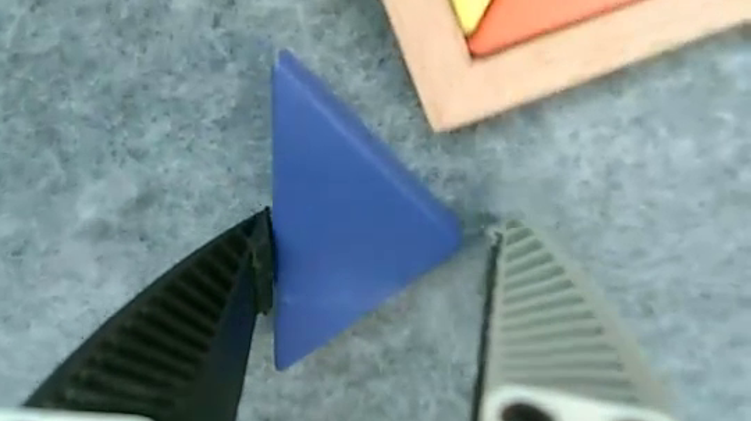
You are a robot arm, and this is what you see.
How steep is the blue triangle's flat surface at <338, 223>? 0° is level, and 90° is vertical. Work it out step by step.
Normal (right, down, forward): (0.02, 0.52, -0.86)
Up: (0.09, 0.48, -0.87)
Result: 4 deg
